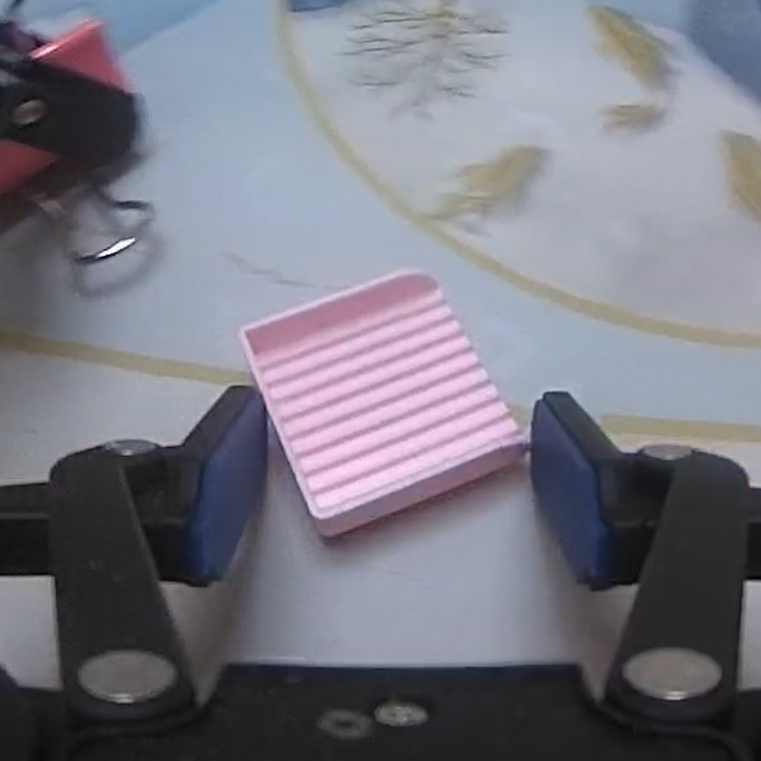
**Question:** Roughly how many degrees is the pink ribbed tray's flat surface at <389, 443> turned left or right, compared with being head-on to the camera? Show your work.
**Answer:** Normal (right, down, forward): [0.03, 0.02, -1.00]
Result: Right by 2 degrees

